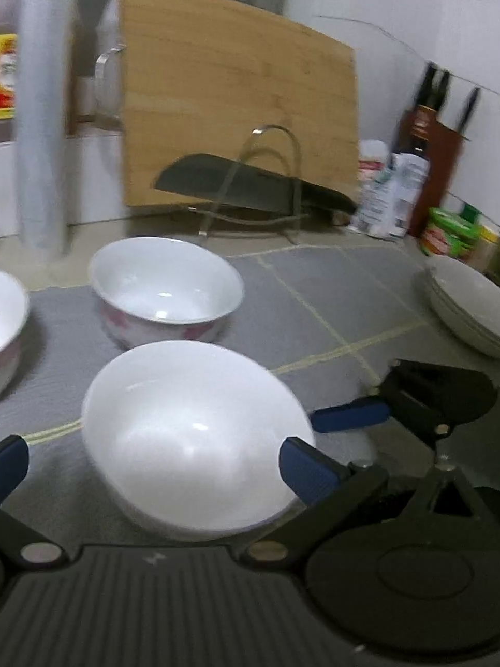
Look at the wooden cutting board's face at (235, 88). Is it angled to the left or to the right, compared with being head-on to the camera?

To the right.

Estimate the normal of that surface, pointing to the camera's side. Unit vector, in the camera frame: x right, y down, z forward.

[0.62, 0.33, -0.71]

